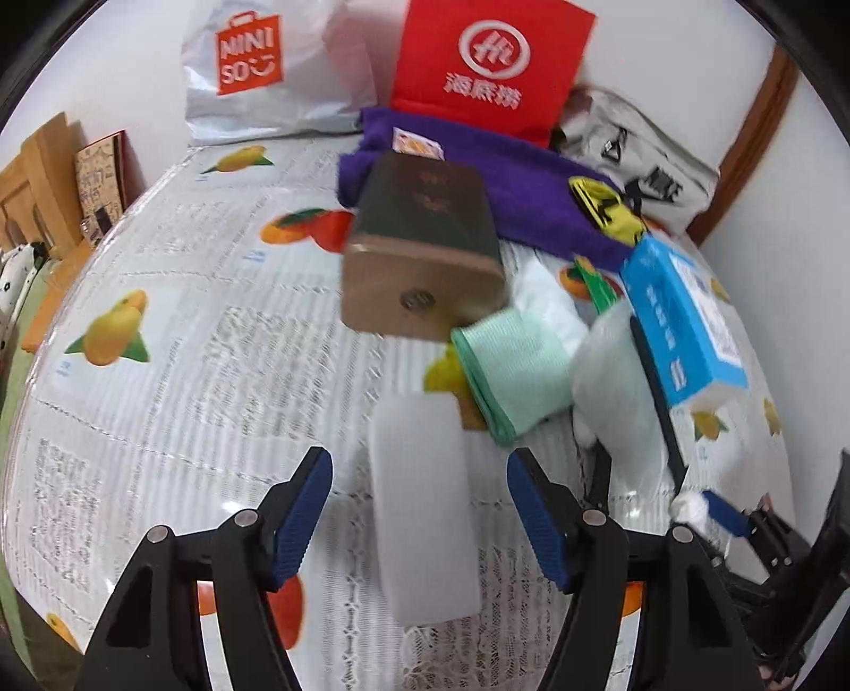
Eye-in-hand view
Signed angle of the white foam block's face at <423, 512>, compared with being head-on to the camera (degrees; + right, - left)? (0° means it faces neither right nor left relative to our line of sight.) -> 10
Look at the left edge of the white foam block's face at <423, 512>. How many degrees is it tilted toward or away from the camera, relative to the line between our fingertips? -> 8 deg toward.
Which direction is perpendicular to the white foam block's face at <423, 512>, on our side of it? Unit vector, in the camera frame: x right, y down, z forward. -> (0.17, -0.46, -0.87)
